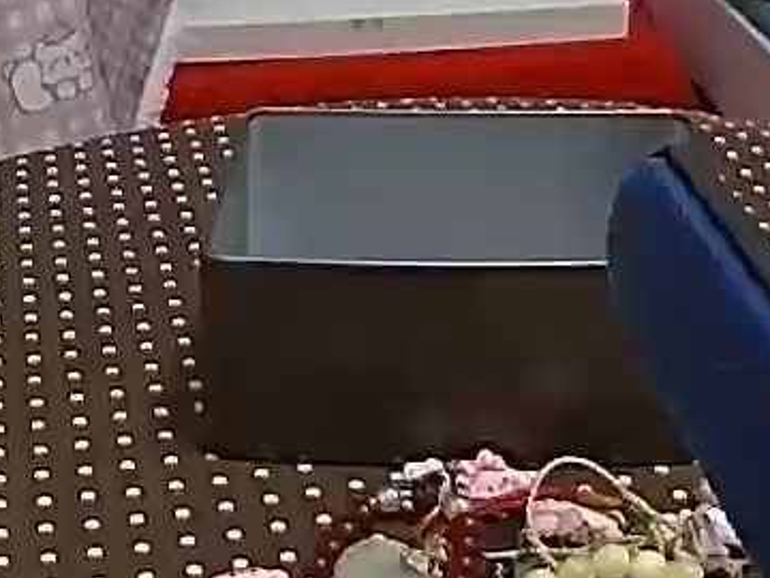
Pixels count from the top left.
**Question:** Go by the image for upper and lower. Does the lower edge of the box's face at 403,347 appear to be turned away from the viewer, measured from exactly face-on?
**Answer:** yes

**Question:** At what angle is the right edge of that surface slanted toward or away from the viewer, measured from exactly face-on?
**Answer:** toward by 1 degree

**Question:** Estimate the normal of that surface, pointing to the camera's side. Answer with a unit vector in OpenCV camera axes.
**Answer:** x=-0.02, y=0.53, z=-0.85

